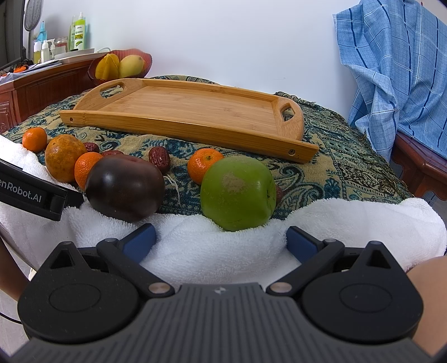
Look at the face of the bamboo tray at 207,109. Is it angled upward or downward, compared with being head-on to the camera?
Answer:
upward
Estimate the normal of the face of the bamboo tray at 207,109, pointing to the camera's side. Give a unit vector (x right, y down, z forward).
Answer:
[0.12, -0.80, -0.59]
